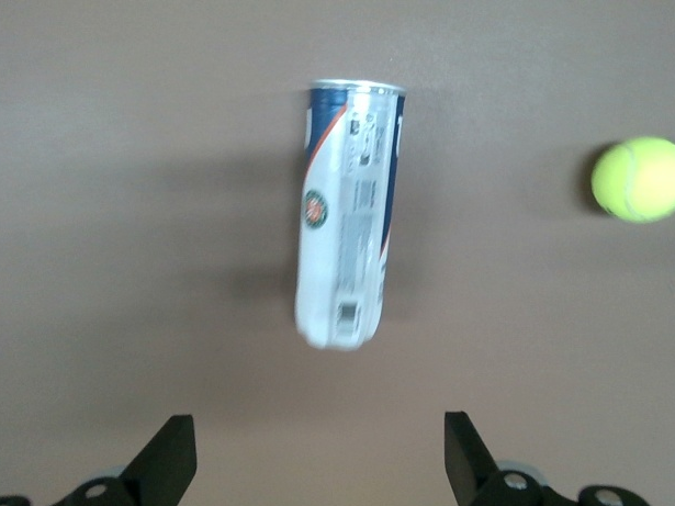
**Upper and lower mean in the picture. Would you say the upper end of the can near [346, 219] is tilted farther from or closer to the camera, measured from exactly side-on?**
closer

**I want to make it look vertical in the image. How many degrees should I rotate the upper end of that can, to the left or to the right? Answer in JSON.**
{"turn": "left", "degrees": 2}

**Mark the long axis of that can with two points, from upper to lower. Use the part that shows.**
[352, 80] and [341, 349]

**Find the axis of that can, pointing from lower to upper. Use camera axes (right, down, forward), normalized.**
(0.03, -0.97, -0.23)

